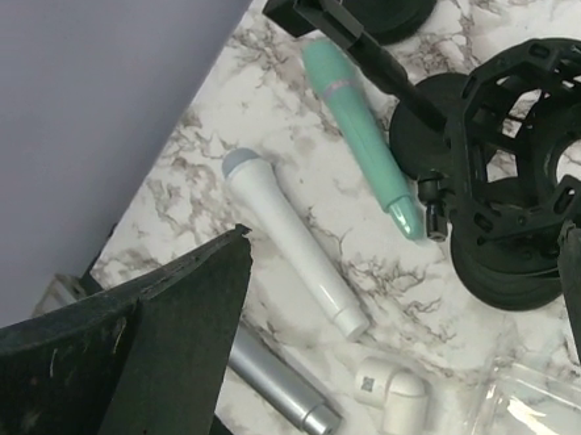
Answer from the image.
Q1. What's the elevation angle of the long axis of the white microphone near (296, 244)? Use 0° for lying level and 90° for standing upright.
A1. 5 deg.

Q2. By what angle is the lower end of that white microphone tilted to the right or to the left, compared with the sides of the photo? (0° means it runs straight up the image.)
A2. Right by 36 deg.

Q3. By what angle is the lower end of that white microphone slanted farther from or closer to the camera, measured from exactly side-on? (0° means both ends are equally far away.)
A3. Closer by 28 deg.

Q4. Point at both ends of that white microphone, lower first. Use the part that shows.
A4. (361, 334) and (230, 152)

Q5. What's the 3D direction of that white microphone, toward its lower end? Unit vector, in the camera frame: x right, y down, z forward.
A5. x=0.51, y=0.70, z=-0.49

